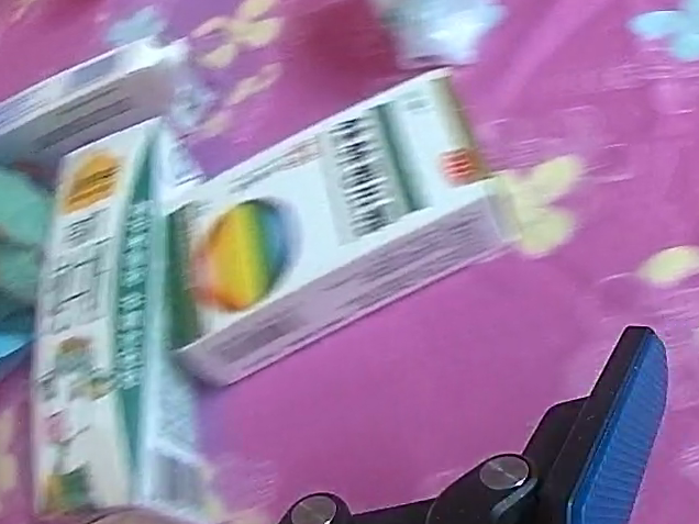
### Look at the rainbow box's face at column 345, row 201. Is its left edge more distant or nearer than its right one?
More distant

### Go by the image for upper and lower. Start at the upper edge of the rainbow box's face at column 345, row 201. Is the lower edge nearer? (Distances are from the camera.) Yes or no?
Yes

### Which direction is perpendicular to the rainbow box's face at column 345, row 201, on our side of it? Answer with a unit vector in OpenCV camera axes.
x=-0.39, y=-0.45, z=-0.80

